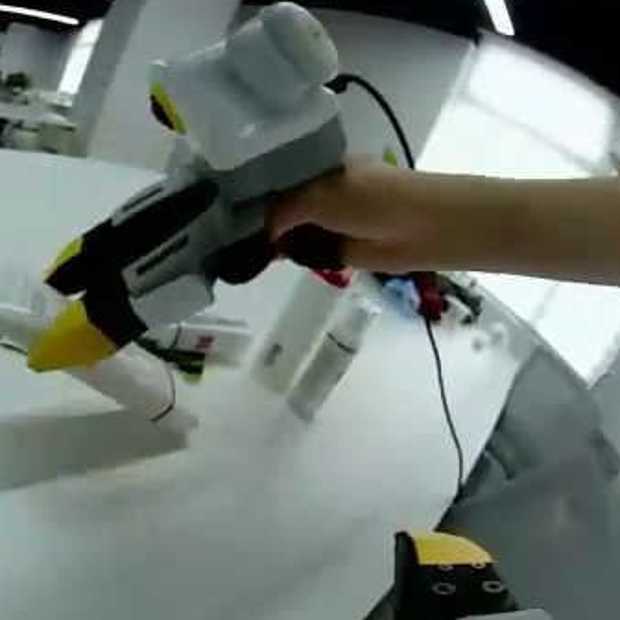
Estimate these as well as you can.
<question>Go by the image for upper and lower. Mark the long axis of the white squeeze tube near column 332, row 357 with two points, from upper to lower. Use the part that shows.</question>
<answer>column 368, row 300 and column 294, row 412</answer>
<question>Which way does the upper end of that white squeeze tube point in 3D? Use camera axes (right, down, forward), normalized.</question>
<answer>[0.49, -0.83, -0.27]</answer>
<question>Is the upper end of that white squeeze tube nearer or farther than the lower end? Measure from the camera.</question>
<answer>Nearer.</answer>
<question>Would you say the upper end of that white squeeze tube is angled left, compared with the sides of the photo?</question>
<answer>Nope.</answer>
